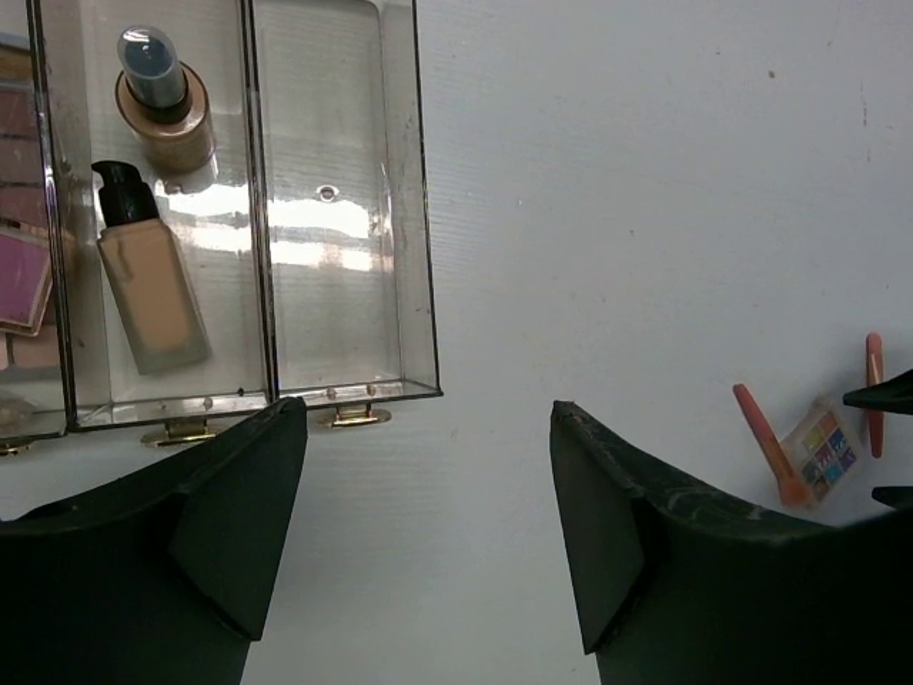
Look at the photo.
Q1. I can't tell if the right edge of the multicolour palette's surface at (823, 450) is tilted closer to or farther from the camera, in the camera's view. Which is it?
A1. Farther from the camera.

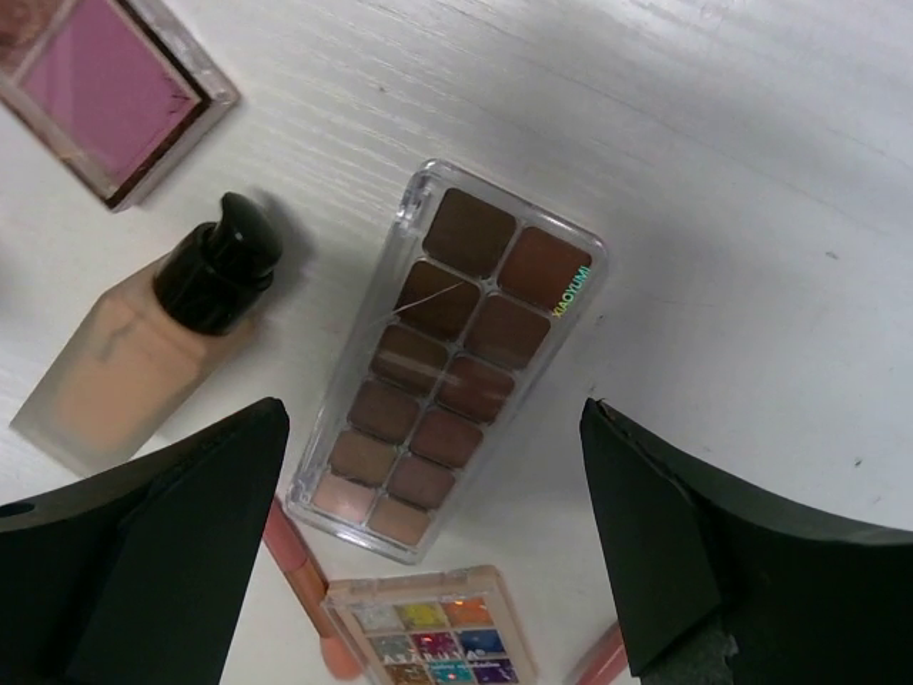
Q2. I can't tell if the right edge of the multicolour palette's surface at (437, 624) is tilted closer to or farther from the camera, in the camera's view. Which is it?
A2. Closer to the camera.

